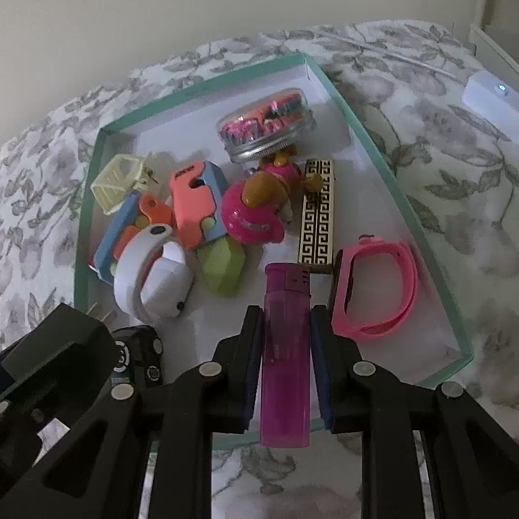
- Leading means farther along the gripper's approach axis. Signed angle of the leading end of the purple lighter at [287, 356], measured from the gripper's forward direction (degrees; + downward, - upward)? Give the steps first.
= Ends: upper [288, 263]; lower [285, 447]
Axis, lower to upper (right, down, forward): (0.05, -0.92, 0.40)
Fingers: (0.07, -0.33, 0.94)
Result: -47
